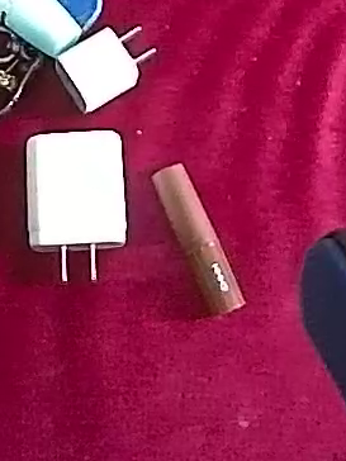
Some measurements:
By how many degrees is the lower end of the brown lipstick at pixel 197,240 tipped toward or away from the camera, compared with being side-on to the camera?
Toward the camera by 5°.
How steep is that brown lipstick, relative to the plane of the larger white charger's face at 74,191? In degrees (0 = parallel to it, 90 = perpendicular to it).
2°.
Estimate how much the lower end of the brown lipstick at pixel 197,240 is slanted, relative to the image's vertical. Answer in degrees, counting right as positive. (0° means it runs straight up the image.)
24
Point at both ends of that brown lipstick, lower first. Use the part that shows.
230,314 and 164,167
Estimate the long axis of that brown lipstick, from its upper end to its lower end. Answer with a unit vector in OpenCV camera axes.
x=0.41, y=0.91, z=-0.11
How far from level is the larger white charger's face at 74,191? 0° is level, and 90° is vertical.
2°.
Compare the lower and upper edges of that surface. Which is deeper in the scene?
The upper edge.
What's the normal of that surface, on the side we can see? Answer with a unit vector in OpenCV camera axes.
x=0.14, y=-0.15, z=-0.98
